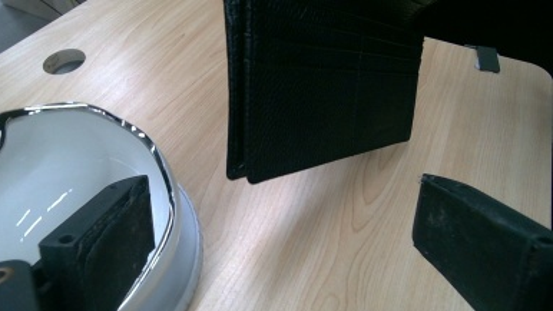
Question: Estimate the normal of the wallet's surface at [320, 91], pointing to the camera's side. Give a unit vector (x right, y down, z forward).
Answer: (0.73, 0.18, -0.66)

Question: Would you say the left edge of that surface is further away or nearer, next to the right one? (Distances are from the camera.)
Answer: nearer

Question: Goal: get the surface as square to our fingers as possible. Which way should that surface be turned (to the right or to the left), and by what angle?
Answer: turn it to the left by 42 degrees

